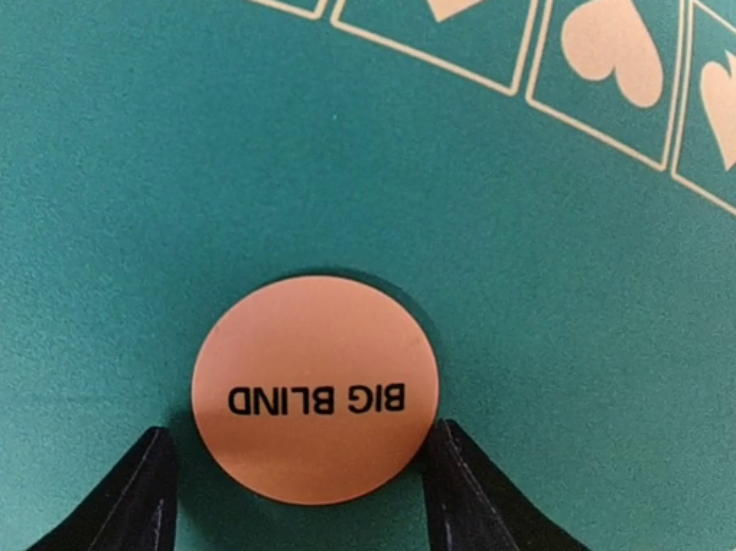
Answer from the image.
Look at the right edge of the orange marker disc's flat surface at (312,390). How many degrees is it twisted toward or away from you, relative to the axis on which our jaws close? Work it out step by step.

Normal (right, down, forward): x=0.15, y=0.09, z=-0.98
Line between the fingertips: x=0.99, y=-0.02, z=0.14
Result: away from me by 1°

